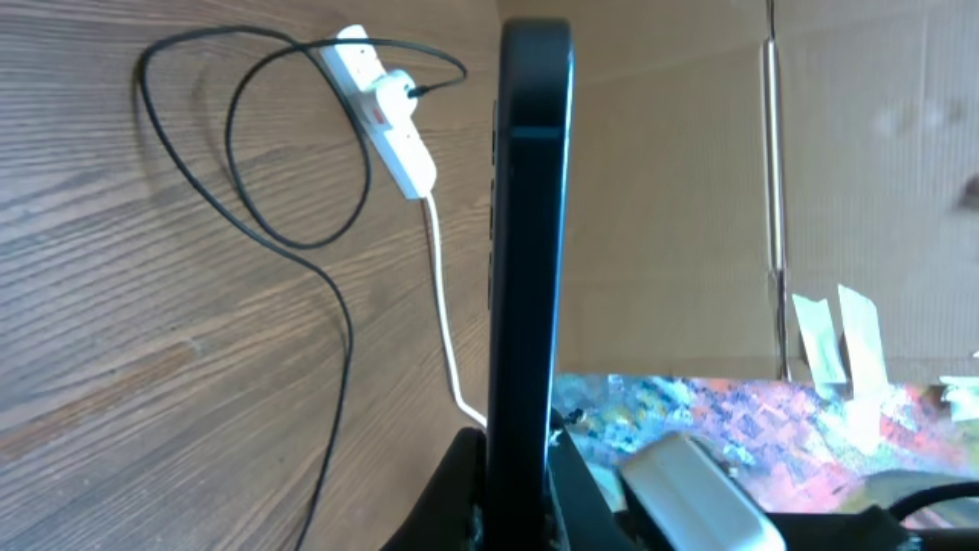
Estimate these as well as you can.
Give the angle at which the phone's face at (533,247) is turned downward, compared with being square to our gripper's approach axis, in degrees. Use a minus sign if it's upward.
-13
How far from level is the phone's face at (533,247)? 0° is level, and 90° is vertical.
65 degrees.
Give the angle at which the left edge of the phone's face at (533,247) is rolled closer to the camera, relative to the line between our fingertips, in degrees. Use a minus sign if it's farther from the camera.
0
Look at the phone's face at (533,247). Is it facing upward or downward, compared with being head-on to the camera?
Downward.
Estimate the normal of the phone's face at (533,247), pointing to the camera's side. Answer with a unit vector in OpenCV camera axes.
[-0.01, 0.23, -0.97]
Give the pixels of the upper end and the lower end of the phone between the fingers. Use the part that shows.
(535,20) and (516,550)
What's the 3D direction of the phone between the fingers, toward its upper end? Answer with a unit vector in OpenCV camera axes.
[0.02, -0.98, -0.22]
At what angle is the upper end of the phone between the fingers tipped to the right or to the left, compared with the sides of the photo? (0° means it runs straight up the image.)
2 degrees to the right.
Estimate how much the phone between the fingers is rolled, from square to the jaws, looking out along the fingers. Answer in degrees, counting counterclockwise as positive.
0
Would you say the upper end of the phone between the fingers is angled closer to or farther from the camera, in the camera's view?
Closer to the camera.
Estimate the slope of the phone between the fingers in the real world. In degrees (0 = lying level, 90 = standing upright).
10 degrees.
